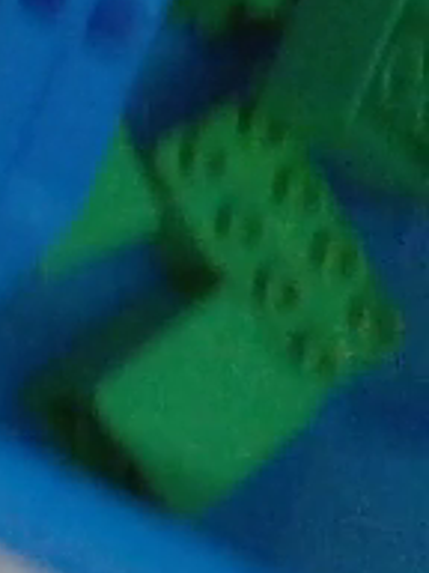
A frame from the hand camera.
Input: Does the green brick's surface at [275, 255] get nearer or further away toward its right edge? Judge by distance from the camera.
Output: further away
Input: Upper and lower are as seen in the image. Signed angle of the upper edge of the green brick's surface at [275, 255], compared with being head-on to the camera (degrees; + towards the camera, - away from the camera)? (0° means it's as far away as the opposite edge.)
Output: -7
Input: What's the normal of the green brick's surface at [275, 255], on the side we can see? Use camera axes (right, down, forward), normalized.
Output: (0.59, -0.07, -0.80)
